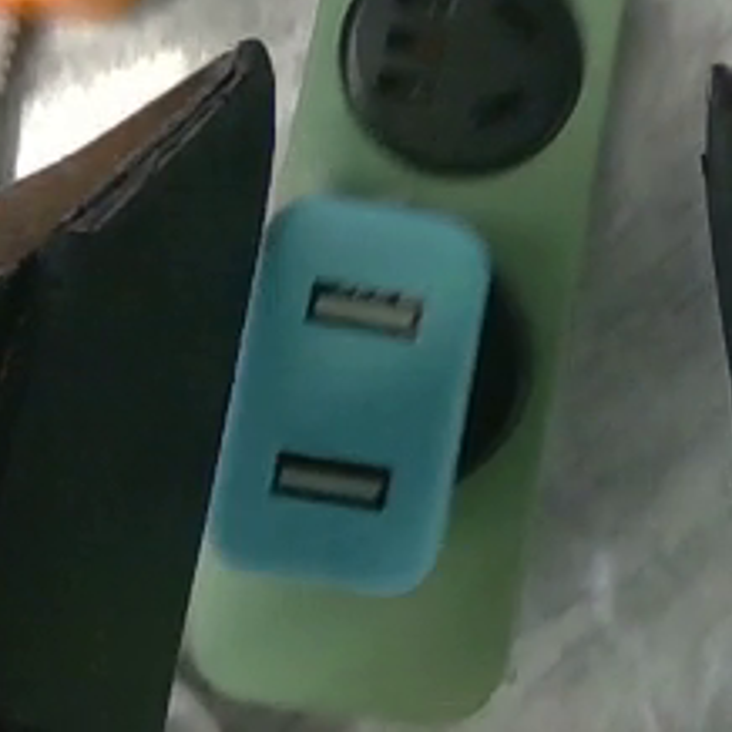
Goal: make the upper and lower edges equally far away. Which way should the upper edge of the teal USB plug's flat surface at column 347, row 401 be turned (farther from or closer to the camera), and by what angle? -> Turn it farther from the camera by 7 degrees.
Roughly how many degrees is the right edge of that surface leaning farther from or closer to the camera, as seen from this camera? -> Closer by 2 degrees.
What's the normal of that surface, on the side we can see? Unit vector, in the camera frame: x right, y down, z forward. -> [-0.02, 0.10, -0.99]
